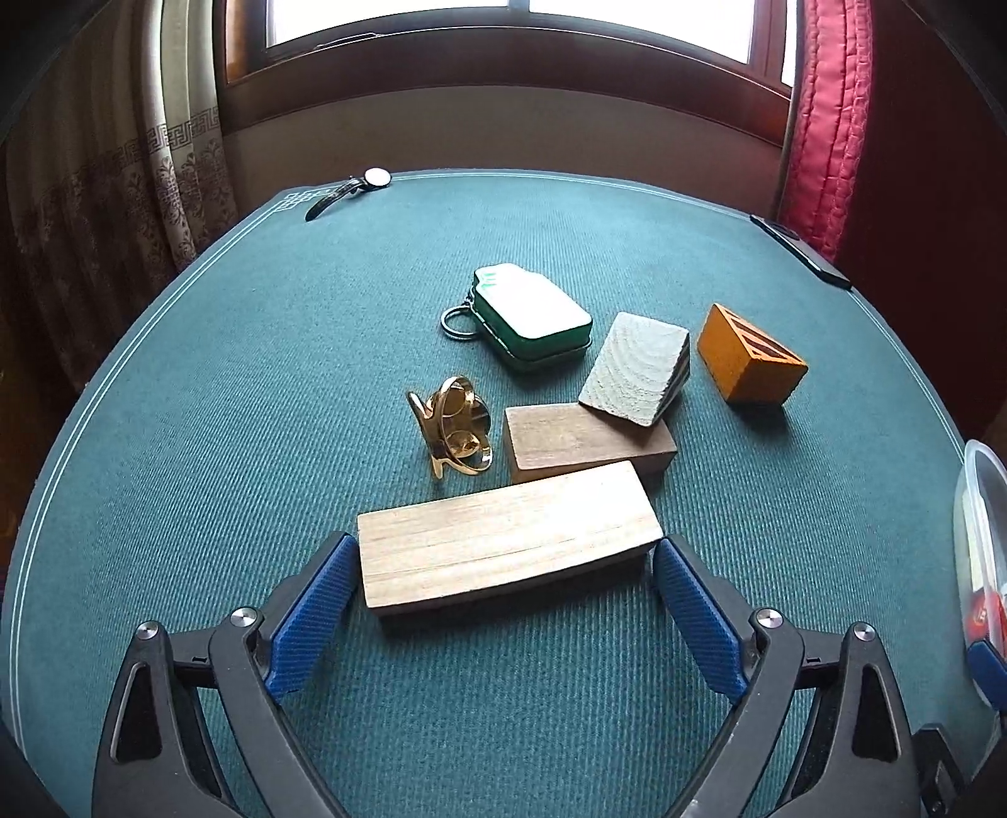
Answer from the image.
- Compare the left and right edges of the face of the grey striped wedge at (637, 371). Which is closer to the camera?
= Right
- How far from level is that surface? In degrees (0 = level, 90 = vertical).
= 32°
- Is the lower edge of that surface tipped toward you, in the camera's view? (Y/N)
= Y
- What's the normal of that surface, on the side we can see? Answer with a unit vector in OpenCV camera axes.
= (-0.43, -0.36, -0.83)
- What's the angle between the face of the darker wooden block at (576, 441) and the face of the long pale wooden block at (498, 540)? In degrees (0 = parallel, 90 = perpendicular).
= 0°
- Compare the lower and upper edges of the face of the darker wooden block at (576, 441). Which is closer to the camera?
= Lower
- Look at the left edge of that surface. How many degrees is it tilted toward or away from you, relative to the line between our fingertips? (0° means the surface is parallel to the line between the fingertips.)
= 2° toward
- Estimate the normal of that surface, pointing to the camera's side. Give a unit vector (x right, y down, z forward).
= (0.05, -0.64, -0.77)
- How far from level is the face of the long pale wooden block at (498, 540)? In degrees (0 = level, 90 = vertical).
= 2°
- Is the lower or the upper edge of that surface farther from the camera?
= Upper
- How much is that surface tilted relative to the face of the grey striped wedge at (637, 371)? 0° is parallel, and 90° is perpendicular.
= 32°
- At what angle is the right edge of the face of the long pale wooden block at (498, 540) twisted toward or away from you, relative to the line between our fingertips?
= 2° away
